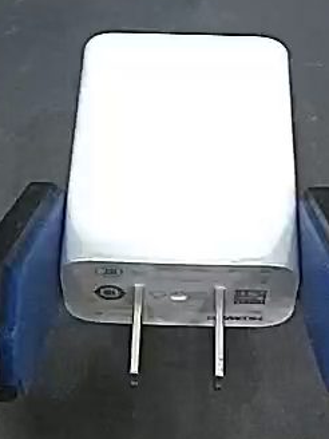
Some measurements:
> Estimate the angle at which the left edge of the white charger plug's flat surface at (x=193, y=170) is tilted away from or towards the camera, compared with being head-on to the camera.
1° away from the camera
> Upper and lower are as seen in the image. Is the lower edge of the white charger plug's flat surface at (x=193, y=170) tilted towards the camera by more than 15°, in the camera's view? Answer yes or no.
yes
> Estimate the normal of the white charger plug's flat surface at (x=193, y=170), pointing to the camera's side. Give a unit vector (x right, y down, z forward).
x=-0.03, y=-0.42, z=-0.91
